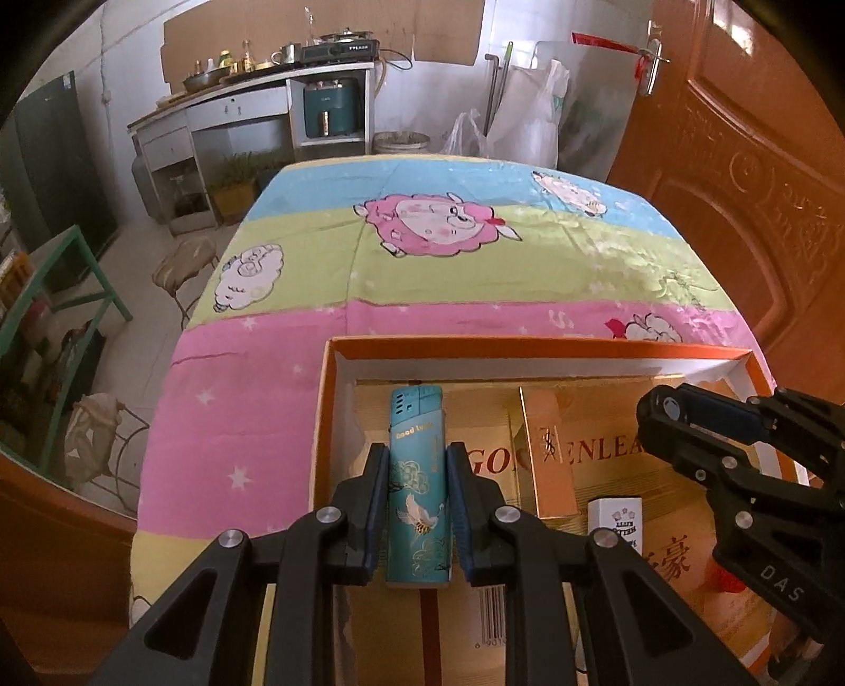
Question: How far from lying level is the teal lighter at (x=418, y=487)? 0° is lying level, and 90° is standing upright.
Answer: 1°

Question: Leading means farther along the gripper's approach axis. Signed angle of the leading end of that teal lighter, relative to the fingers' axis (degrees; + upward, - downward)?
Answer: 40

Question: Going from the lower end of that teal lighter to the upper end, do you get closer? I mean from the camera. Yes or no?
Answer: no

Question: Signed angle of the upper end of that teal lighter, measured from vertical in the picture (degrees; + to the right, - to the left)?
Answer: -2

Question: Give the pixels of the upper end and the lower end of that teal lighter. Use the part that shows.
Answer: (x=415, y=385) and (x=421, y=588)

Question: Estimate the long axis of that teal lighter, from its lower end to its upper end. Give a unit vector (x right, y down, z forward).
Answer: [-0.04, -0.77, 0.64]

